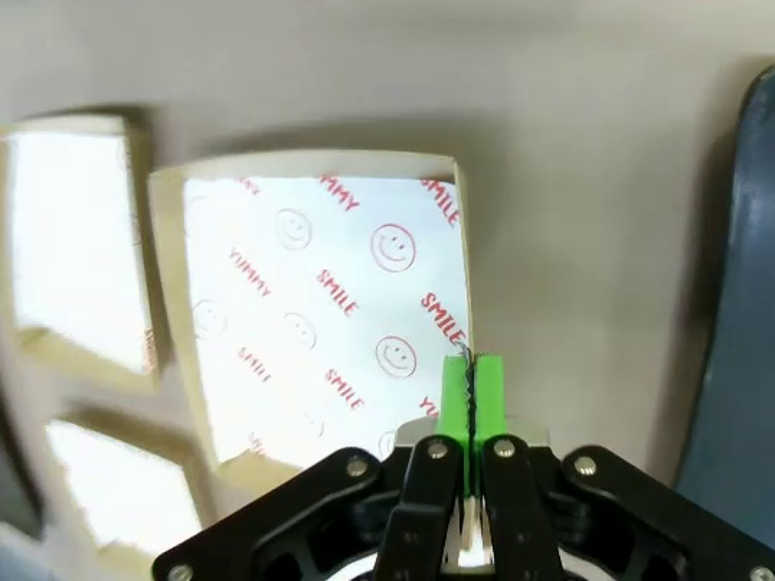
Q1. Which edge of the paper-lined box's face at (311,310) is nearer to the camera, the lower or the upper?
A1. the upper edge

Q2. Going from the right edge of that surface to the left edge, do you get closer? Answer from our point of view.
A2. no

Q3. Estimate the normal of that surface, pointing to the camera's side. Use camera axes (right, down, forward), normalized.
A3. (-0.45, 0.32, -0.83)

